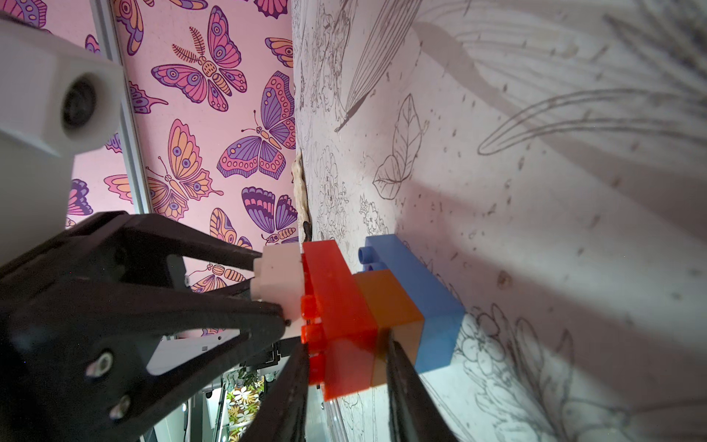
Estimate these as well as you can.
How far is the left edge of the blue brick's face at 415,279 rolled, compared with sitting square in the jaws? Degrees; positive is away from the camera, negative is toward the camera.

-3

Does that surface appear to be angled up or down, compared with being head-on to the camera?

up

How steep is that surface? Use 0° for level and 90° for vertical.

89 degrees

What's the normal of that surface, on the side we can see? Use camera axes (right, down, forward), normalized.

[0.06, -0.91, -0.42]

